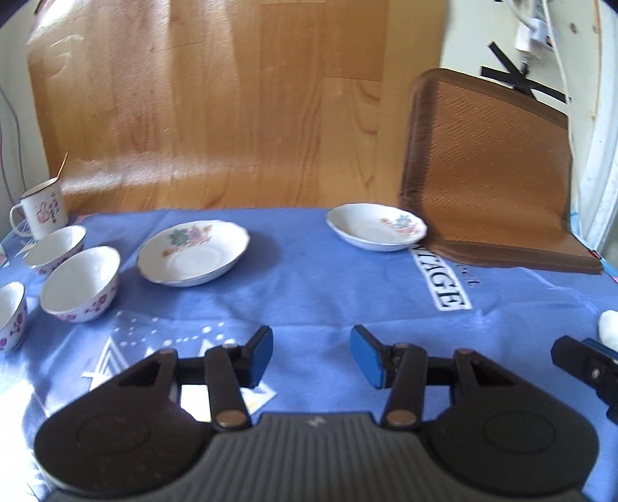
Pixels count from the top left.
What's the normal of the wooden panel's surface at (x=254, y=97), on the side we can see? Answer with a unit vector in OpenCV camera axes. (-0.02, 0.55, -0.83)
